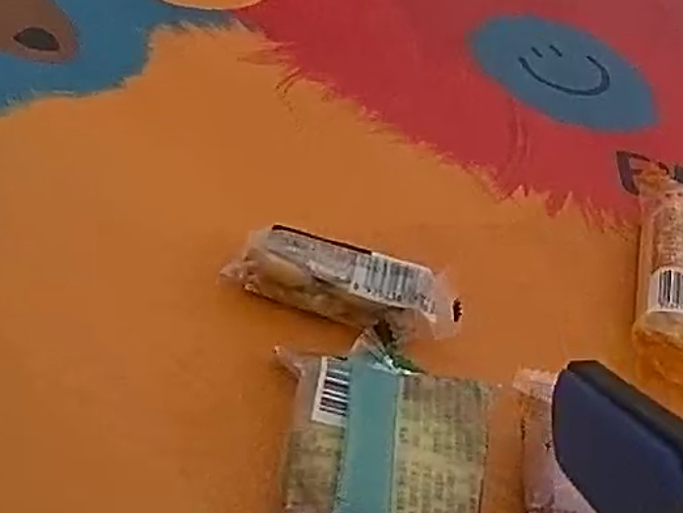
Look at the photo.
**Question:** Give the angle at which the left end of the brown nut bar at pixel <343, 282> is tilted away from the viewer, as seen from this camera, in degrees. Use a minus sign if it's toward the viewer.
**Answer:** -1

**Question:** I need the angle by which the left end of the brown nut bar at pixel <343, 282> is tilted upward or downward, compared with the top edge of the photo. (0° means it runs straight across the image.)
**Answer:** up by 15 deg

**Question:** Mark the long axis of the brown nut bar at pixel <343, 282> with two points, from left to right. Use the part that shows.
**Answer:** <228, 251> and <459, 313>

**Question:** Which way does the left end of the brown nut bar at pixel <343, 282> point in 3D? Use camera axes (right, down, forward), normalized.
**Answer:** [-0.97, -0.26, -0.01]

